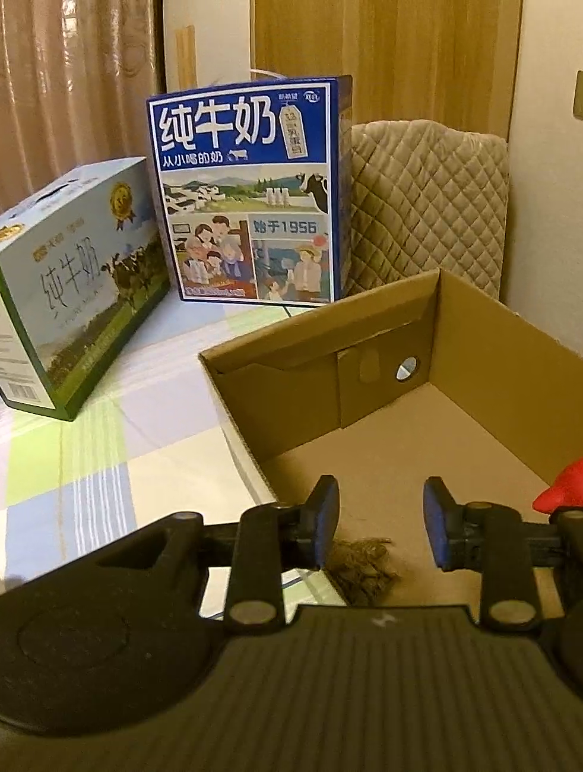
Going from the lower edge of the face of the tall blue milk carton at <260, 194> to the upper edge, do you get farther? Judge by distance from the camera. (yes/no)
no
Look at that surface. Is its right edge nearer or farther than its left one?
nearer
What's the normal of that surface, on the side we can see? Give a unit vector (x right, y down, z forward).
(-0.25, 0.67, -0.70)
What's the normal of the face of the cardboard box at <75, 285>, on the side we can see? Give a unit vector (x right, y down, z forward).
(0.96, 0.08, -0.25)
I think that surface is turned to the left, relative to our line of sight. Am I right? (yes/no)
no
